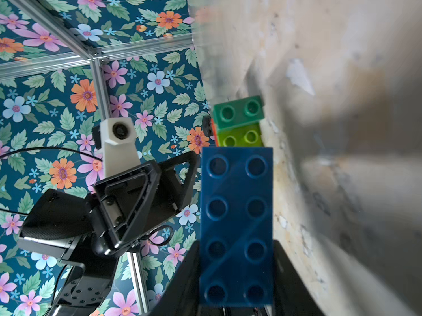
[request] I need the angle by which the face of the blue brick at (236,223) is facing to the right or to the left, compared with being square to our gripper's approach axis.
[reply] 0 degrees
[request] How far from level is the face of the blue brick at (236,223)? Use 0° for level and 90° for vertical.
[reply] 82 degrees
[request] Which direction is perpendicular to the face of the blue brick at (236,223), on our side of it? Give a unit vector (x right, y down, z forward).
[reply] (-0.11, -0.04, -0.99)
